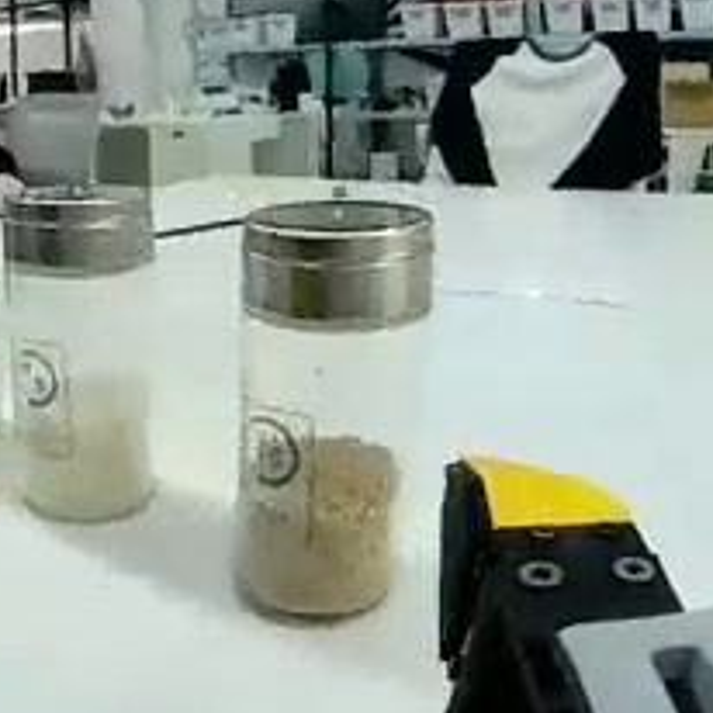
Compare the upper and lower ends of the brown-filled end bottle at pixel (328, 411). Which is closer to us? The upper end
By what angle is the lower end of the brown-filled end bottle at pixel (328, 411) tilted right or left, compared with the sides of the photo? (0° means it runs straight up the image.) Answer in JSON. {"direction": "left", "degrees": 2}
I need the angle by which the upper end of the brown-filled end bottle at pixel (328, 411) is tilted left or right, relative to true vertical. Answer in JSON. {"direction": "left", "degrees": 2}
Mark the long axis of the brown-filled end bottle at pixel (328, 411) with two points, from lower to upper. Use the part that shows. (315, 620) and (327, 199)
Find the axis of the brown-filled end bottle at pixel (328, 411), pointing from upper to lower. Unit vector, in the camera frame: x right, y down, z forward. [0.00, 0.94, 0.34]
